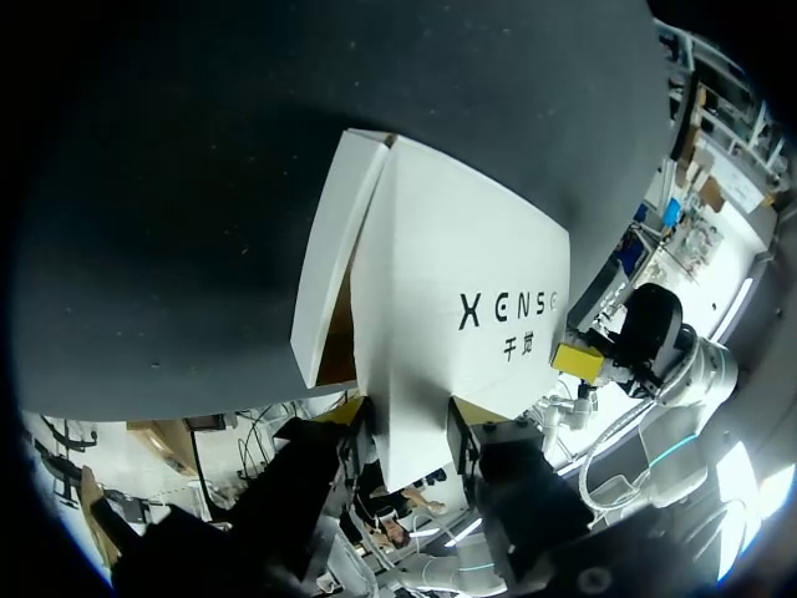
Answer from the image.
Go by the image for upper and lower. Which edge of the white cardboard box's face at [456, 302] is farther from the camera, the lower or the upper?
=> The lower edge.
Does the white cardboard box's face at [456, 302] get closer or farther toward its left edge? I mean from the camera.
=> Closer.
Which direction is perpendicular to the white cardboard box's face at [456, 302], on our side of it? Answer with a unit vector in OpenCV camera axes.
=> (0.59, 0.18, -0.78)
